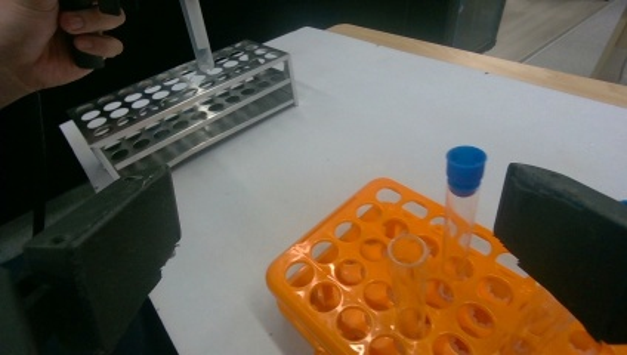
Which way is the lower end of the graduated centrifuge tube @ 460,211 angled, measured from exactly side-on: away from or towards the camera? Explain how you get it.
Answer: Ends: lower 452,278; upper 467,146
Axis, upper to lower (right, down, forward): [0.22, 0.73, 0.65]
Result: away from the camera
